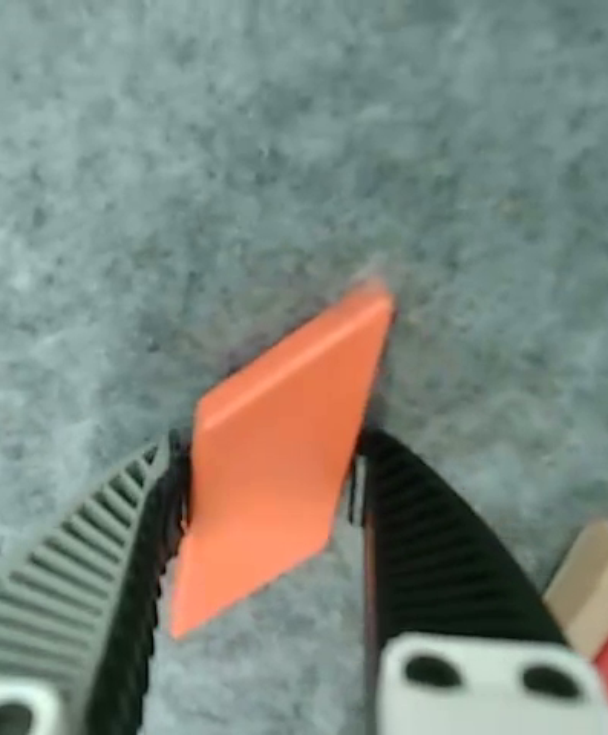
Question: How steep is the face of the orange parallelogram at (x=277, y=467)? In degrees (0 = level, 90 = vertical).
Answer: 8 deg

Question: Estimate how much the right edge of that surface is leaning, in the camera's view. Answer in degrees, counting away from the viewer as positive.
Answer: 8

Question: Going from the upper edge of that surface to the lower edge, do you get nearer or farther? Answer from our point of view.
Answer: farther

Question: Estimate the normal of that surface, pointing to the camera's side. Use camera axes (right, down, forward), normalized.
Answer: x=0.13, y=0.54, z=-0.83

